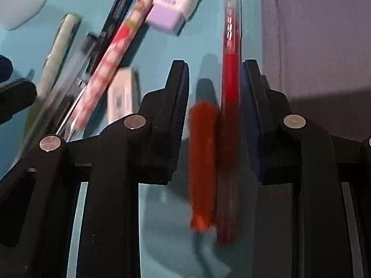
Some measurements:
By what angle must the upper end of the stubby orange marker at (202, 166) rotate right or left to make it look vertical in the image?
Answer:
turn it left by 1°
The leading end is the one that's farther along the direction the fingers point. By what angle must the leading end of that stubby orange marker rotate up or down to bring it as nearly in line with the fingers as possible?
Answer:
turn it down by 41°
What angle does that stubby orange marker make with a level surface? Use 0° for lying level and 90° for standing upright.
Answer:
1°
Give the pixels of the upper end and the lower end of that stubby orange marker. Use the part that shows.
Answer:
(203, 100) and (202, 232)
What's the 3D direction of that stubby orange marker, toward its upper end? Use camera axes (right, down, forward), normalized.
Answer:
(0.04, -1.00, 0.08)
